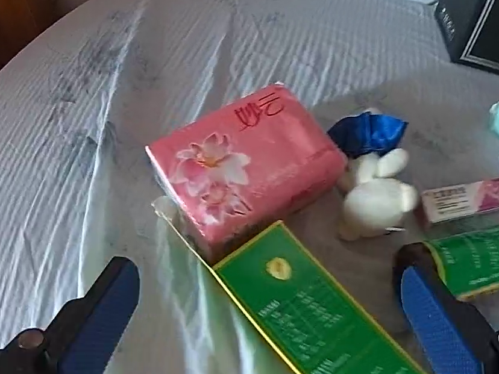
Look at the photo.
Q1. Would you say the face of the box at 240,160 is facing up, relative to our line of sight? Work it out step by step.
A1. Normal (right, down, forward): [0.03, -0.40, -0.92]
Result: yep

